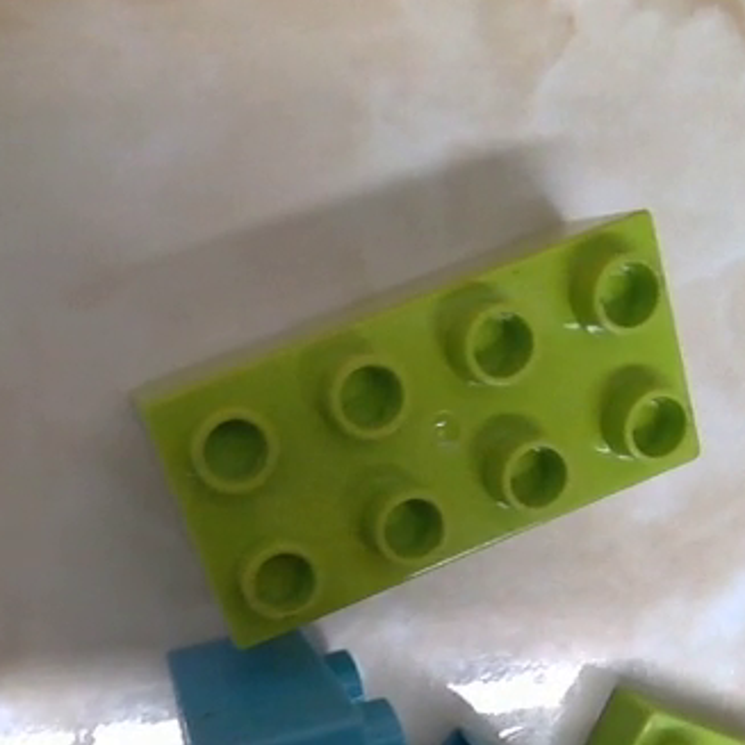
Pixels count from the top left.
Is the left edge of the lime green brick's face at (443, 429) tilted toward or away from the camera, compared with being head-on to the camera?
Toward.
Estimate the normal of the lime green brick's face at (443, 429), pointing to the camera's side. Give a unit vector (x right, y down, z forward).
(0.31, 0.02, -0.95)
